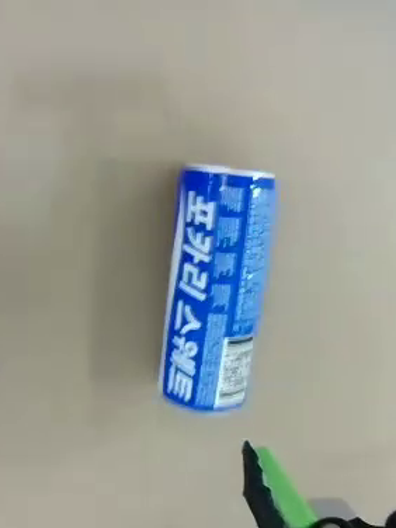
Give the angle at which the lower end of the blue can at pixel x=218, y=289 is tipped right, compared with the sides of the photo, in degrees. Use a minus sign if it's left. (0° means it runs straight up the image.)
-6
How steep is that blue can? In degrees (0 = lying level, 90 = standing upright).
1°.
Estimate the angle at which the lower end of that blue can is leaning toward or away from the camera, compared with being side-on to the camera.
Away by 14°.
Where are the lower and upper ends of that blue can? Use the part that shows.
x=201, y=411 and x=229, y=167
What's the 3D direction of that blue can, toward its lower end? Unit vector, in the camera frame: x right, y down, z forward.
(-0.10, 0.98, 0.18)
